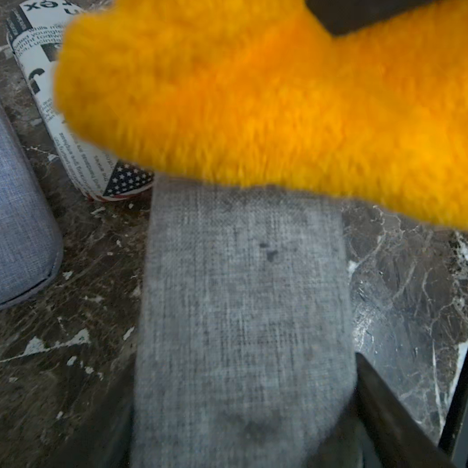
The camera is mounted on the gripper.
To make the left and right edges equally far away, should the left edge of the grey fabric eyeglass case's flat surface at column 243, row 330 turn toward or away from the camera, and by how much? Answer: turn it away from the camera by 3 degrees
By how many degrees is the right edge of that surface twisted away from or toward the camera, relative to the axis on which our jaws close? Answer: away by 4 degrees
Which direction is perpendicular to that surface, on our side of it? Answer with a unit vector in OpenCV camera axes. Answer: x=0.02, y=-0.20, z=-0.98
